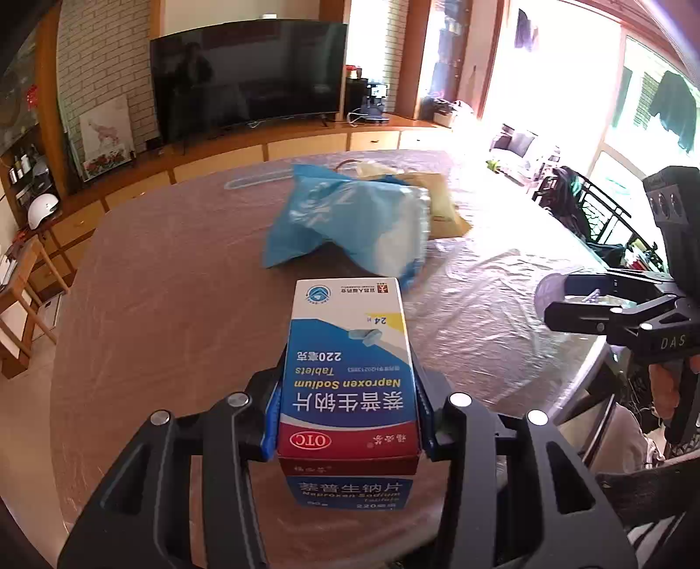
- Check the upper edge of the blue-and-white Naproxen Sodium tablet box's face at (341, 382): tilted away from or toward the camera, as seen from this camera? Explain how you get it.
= Normal (right, down, forward): (-0.02, -0.67, -0.74)
Result: away
